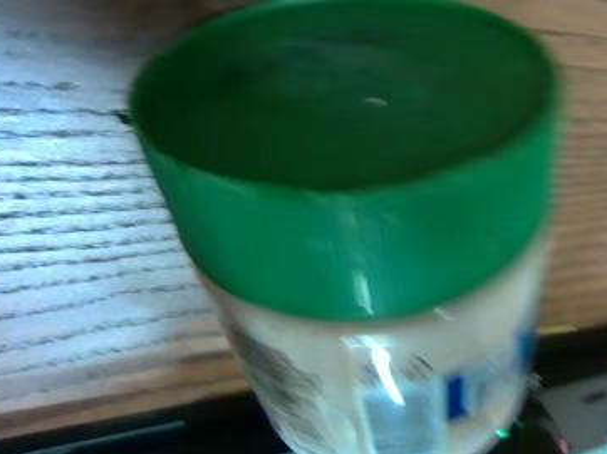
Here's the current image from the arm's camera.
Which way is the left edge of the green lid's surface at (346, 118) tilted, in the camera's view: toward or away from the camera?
away

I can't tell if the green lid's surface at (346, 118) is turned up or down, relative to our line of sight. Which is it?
up

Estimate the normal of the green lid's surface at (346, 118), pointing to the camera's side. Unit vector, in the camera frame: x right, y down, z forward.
x=-0.19, y=-0.72, z=-0.67

